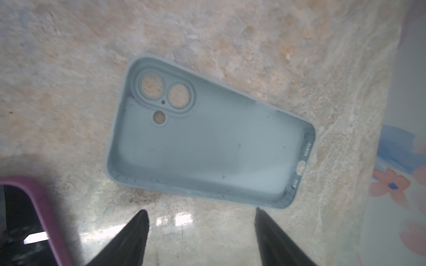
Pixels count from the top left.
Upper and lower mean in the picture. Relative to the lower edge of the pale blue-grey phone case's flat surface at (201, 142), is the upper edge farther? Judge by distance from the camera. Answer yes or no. No
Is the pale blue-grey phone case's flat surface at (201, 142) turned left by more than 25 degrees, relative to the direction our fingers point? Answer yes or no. No
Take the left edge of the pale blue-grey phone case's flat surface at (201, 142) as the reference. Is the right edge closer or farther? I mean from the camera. Farther
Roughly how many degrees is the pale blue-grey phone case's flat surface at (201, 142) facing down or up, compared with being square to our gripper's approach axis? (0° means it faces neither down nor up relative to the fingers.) 17 degrees up
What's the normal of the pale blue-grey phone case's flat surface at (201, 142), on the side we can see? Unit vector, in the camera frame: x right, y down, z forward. x=0.32, y=0.17, z=-0.93
